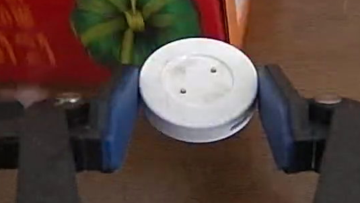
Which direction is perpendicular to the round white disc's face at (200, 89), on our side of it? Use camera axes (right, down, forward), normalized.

x=-0.05, y=-0.58, z=-0.82

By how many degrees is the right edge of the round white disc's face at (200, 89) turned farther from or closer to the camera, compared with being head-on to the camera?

Closer to the camera by 2 degrees

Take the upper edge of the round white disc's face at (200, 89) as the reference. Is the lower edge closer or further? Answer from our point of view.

Closer

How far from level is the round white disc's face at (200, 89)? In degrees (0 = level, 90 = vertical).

14 degrees

